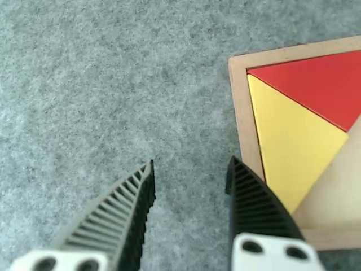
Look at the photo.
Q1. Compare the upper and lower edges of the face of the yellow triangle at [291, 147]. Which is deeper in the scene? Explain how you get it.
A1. Normal (right, down, forward): (-0.18, -0.23, -0.96)
Result: upper

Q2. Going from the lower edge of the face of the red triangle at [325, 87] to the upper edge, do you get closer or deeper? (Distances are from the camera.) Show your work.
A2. Normal (right, down, forward): (-0.17, -0.24, -0.95)
Result: deeper

